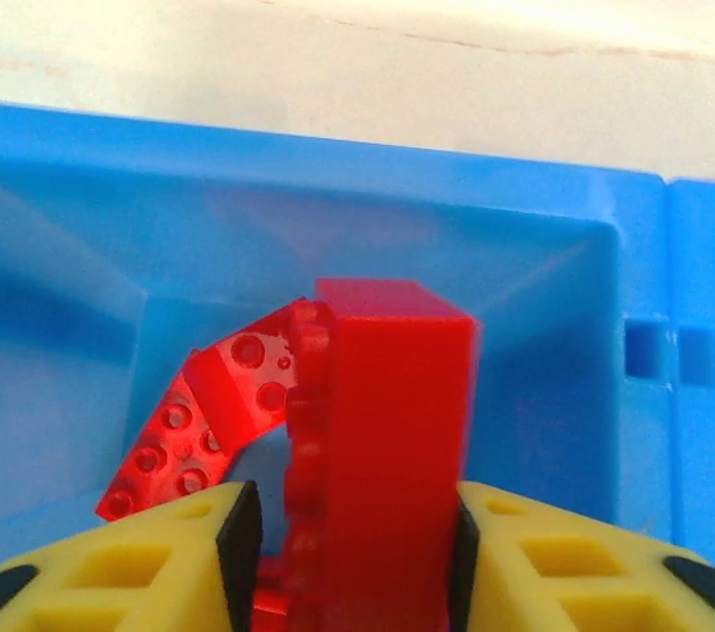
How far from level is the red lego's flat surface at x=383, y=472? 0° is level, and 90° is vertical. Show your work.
Normal (right, down, forward): [0.08, 0.15, -0.99]
Up: [0.08, -0.20, -0.98]
Result: 20 degrees
